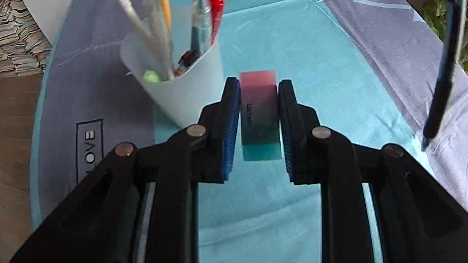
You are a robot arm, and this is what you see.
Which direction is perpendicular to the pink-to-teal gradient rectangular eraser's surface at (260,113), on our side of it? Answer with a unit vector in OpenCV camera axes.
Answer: (-0.18, 0.00, -0.98)
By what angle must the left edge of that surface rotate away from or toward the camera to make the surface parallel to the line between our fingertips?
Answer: Turn it 5° toward the camera.
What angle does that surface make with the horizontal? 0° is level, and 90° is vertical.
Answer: 20°.
